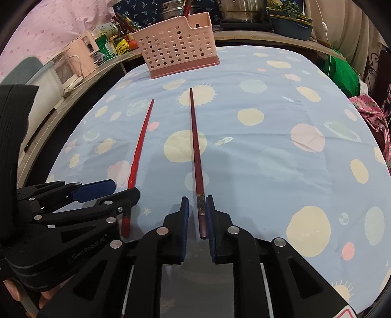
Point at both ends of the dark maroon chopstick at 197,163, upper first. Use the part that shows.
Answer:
190,88 and 204,239
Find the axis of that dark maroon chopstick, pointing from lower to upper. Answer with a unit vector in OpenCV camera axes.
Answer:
(-0.06, -0.80, 0.59)
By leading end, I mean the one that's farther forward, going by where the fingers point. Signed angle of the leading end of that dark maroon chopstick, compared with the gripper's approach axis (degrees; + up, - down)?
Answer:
41
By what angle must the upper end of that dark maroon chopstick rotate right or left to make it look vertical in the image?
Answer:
turn it right by 5 degrees
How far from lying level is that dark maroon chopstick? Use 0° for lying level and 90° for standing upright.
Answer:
1 degree
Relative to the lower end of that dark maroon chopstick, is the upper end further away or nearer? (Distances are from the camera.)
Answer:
further away
